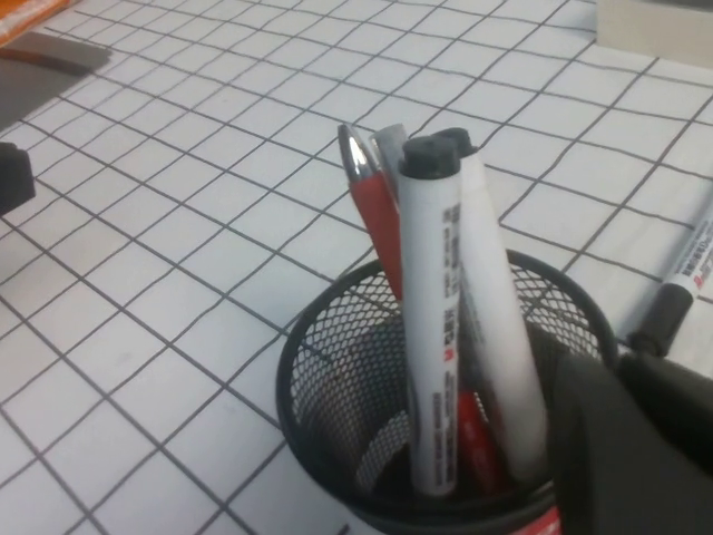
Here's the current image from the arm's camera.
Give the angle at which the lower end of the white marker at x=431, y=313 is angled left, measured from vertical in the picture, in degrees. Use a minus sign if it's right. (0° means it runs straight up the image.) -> -2
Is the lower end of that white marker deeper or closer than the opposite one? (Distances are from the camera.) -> Deeper.
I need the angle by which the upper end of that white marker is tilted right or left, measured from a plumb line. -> Right by 10 deg.
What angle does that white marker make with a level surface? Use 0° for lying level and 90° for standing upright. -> 66 deg.
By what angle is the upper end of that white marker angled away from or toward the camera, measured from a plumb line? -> Away by 22 deg.
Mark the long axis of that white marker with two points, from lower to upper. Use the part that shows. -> x=437, y=496 and x=426, y=137
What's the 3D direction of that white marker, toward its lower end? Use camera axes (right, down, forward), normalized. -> [0.07, 0.93, 0.35]
